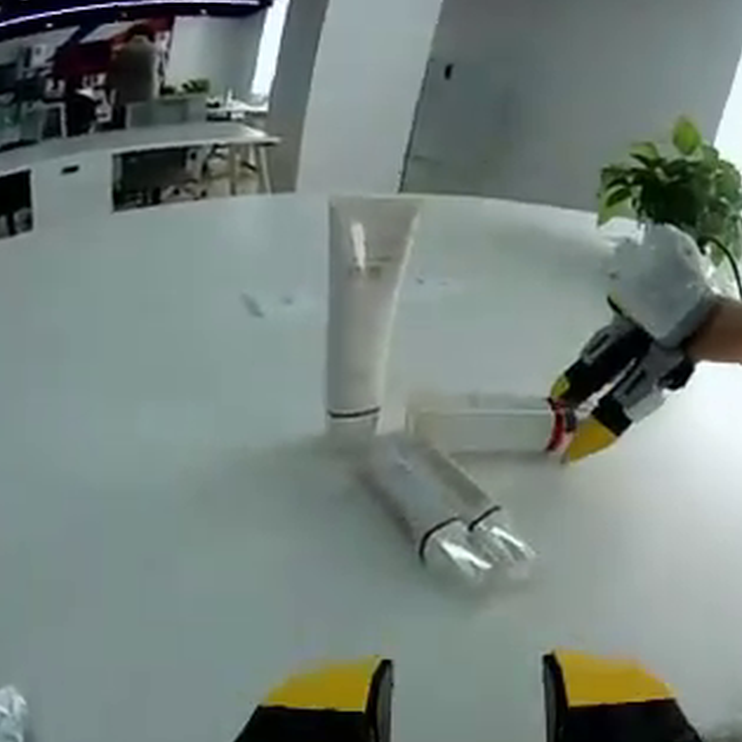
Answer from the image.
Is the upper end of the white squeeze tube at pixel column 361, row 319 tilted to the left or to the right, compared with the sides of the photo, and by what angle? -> 7 deg right
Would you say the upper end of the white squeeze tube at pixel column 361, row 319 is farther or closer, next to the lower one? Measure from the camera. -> Closer
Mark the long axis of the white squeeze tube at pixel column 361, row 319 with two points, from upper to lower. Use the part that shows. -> column 378, row 195 and column 348, row 444
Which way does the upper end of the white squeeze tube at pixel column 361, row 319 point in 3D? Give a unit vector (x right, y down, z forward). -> x=0.10, y=-0.86, z=-0.50
